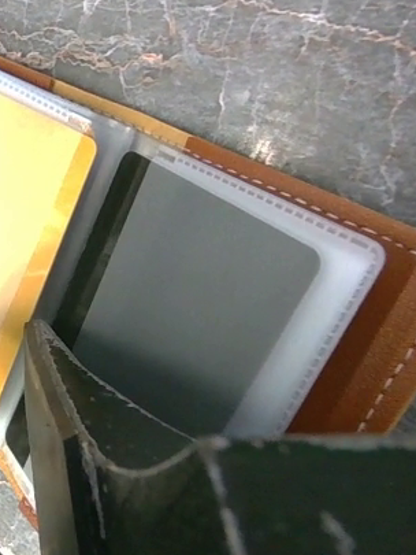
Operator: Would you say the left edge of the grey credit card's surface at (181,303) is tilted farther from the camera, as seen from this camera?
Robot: Yes.
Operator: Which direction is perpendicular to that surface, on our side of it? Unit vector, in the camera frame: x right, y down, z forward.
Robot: (-0.46, 0.04, -0.89)
